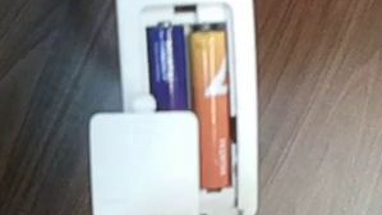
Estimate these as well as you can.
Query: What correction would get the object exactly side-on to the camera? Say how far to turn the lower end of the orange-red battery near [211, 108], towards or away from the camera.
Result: Turn it towards the camera by 11 degrees
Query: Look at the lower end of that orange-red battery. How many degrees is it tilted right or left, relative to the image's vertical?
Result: Right by 5 degrees
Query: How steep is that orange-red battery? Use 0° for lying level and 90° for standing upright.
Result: 20 degrees
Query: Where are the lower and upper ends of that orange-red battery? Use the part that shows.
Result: [218, 189] and [204, 27]
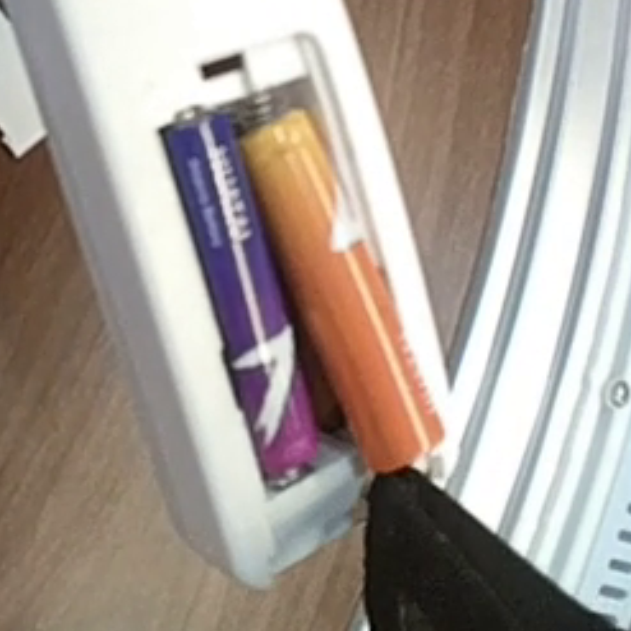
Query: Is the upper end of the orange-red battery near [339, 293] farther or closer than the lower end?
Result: Closer
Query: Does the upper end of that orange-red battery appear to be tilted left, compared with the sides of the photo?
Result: Yep
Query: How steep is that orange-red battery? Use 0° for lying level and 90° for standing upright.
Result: 4 degrees
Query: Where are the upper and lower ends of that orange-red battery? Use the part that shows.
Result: [265, 124] and [409, 465]
